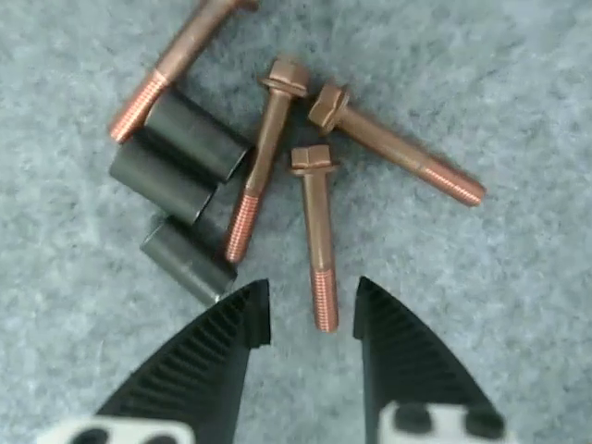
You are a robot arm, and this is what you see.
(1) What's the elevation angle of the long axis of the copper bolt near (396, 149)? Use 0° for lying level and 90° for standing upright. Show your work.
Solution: Ends: left (315, 101); right (482, 198)
Axis, right to left (right, down, forward): x=-0.87, y=-0.44, z=-0.21
Up: x=0.04, y=0.20, z=-0.98
Result: 5 deg
